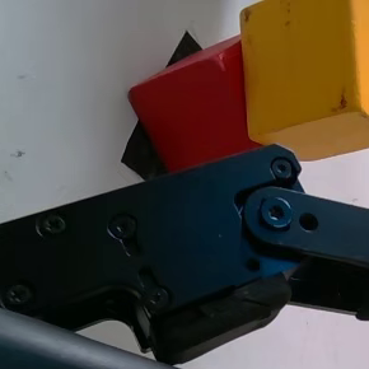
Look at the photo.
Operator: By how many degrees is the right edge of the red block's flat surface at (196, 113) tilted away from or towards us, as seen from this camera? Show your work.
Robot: Normal (right, down, forward): [-0.53, 0.43, -0.73]
Result: 33 degrees towards
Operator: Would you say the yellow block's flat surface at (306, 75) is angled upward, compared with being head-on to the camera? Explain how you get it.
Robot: Normal (right, down, forward): [-0.62, -0.17, -0.77]
Result: yes
